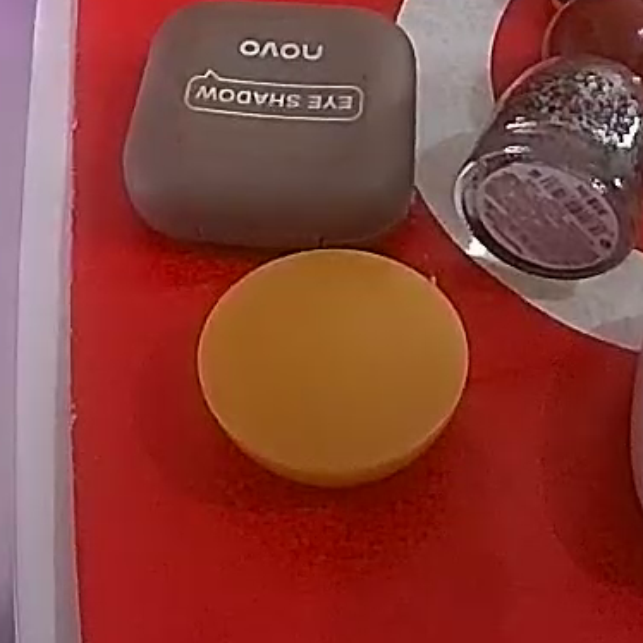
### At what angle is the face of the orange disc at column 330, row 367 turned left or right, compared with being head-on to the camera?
0 degrees

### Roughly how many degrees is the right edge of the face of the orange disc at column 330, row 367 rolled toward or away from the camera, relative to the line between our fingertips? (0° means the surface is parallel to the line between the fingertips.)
1 degree away

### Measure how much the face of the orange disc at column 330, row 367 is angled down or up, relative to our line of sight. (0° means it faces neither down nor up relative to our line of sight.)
26 degrees up

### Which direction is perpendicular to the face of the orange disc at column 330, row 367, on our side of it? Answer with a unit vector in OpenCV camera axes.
x=-0.01, y=-0.47, z=-0.88

